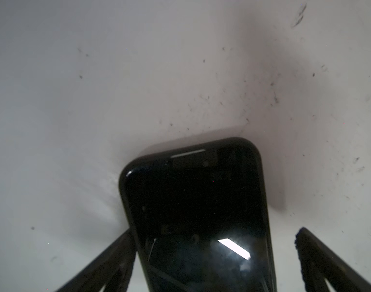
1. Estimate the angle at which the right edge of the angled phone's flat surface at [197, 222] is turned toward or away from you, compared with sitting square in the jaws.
8° away
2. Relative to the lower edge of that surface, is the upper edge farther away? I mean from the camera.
nope
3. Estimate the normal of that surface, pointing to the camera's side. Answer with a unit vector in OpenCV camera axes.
x=-0.03, y=0.21, z=-0.98
